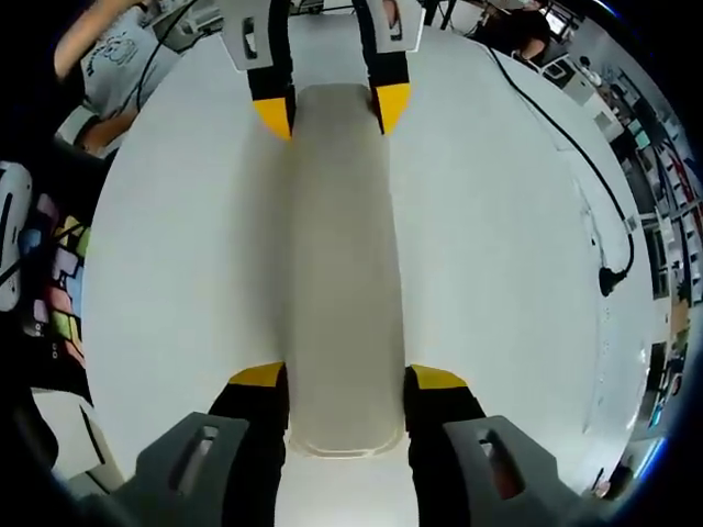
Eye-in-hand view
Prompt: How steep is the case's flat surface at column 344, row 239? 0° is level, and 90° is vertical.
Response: 2°.

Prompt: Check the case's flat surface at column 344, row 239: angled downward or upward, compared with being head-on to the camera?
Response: Up.

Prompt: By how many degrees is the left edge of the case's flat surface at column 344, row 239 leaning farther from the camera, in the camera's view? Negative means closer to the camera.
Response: -1

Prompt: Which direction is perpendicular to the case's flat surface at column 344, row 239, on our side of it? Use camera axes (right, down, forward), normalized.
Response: (0.05, -0.22, -0.97)

